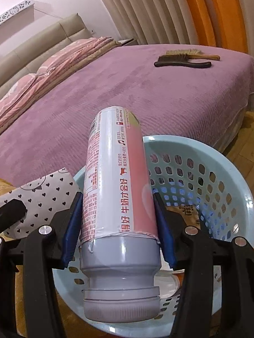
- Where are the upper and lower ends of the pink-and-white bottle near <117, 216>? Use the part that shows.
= <113, 106> and <124, 323>
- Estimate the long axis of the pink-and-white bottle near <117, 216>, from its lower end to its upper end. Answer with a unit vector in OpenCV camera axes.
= x=-0.08, y=-0.81, z=0.58
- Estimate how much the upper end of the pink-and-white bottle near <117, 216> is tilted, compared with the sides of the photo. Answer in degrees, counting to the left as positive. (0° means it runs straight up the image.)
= 3
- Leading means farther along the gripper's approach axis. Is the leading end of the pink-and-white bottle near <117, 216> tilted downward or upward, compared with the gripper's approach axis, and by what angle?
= 35° upward
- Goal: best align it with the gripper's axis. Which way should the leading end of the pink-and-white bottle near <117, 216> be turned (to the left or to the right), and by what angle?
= Turn it 4° to the right
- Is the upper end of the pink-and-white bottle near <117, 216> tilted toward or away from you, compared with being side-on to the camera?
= Away from me
